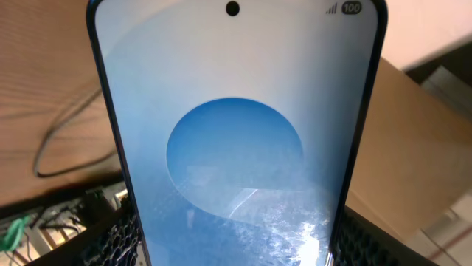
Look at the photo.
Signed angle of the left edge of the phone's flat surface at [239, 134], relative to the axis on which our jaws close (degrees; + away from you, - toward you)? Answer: 3
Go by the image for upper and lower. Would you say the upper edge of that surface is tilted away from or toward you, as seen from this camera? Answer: toward me
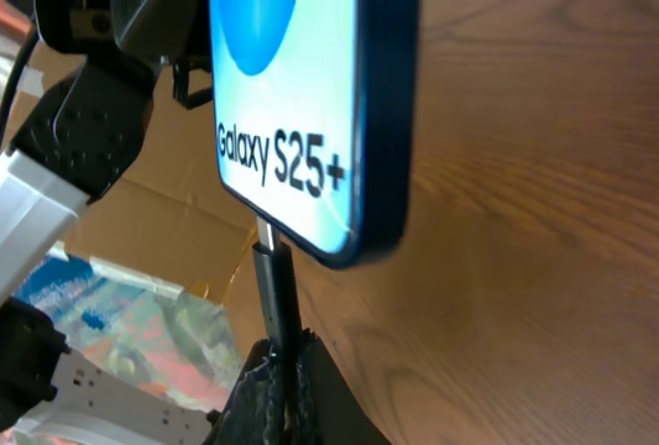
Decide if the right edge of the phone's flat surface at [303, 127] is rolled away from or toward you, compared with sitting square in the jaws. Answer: toward me
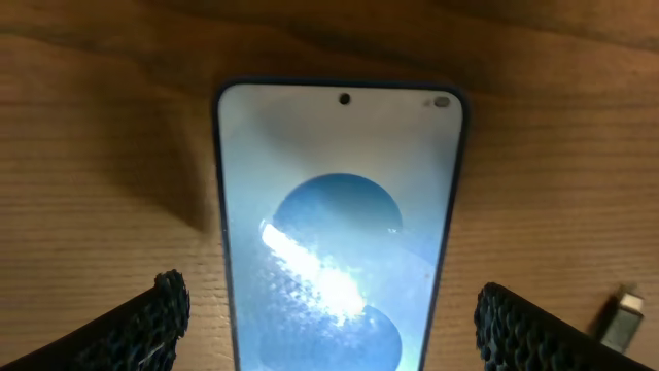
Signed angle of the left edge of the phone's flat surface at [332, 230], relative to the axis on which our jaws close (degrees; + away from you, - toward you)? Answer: -5
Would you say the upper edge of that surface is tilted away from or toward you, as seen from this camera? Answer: toward me
